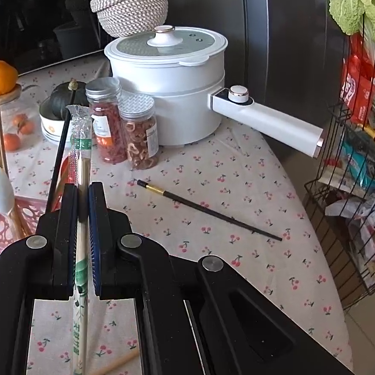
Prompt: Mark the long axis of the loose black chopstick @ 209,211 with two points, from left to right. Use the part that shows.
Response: 136,181 and 282,239

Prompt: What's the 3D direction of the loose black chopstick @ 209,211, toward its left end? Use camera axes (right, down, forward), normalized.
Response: x=-0.89, y=-0.35, z=0.28

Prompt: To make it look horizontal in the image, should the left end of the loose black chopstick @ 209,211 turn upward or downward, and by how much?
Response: Turn it downward by 22°.

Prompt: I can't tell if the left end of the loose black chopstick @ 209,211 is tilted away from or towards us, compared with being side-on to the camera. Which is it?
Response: Away from us.

